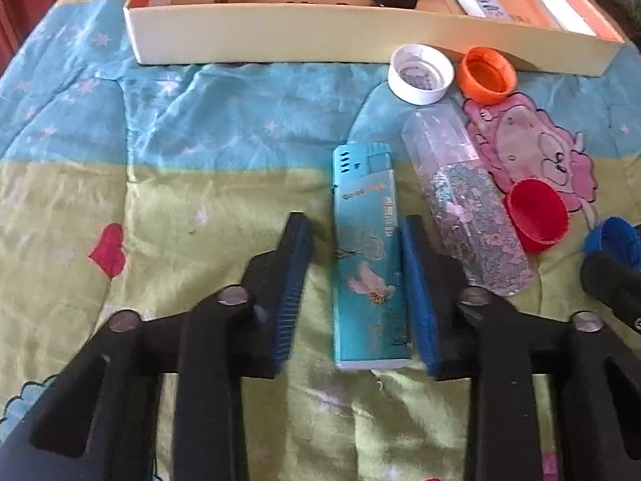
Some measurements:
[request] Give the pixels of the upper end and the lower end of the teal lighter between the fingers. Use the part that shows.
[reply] (361,143) and (373,369)
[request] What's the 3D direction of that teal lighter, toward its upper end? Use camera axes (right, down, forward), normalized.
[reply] x=0.01, y=-0.93, z=0.37
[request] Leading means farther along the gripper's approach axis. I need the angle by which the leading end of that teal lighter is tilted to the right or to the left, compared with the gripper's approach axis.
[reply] 2° left
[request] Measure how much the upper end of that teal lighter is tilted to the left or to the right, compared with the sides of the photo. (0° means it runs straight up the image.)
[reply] 3° left
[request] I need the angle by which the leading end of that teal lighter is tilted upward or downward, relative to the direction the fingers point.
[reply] 35° up
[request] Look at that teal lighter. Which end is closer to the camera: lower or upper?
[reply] lower
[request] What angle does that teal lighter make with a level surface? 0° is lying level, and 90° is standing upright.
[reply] 1°
